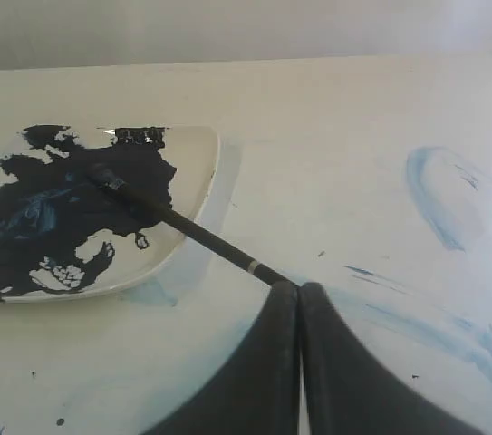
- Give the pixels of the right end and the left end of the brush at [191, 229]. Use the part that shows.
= [286, 285] and [88, 169]
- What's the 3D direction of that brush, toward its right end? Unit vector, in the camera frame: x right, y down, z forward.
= [0.74, 0.39, -0.54]
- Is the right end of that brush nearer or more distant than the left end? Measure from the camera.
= Nearer.
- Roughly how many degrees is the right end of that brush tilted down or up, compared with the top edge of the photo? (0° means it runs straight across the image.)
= 31° down.
